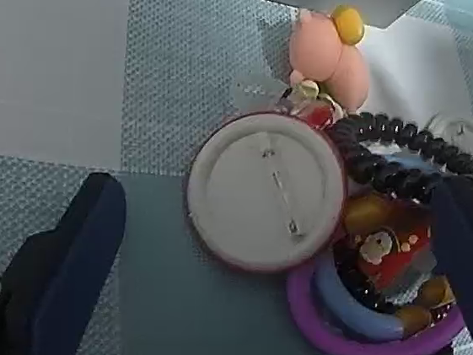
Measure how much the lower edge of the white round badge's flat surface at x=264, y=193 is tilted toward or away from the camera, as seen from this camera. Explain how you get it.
Normal (right, down, forward): (-0.09, -0.14, -0.99)
Result: Toward by 6 degrees.
